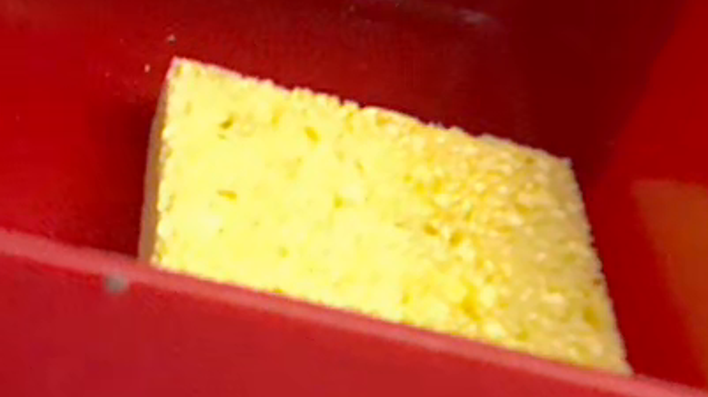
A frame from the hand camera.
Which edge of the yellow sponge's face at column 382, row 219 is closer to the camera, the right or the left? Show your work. Normal (right, down, forward): x=0.31, y=-0.76, z=-0.57
Result: left
